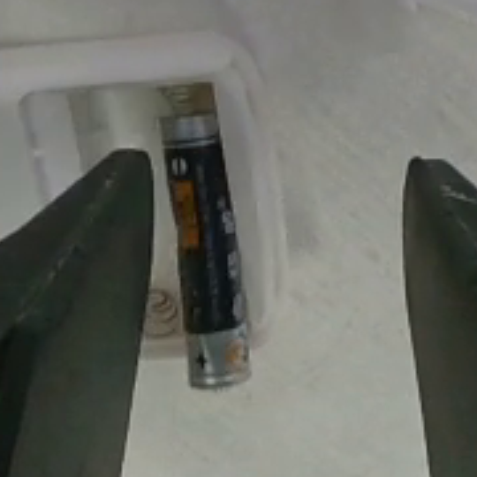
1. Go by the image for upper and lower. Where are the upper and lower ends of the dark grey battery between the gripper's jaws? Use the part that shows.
(187, 114) and (227, 386)
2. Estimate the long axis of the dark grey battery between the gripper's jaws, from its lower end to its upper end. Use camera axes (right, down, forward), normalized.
[-0.14, -0.96, -0.25]
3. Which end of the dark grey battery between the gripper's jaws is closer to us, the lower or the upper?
upper
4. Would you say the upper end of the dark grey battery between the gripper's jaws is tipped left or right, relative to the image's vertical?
left
